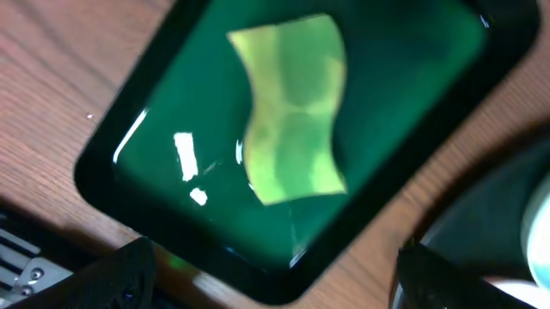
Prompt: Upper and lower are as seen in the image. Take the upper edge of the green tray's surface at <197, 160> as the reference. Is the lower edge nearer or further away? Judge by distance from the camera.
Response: further away

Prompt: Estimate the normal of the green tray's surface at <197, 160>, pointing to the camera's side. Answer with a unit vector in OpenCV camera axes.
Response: (0.03, 0.27, -0.96)

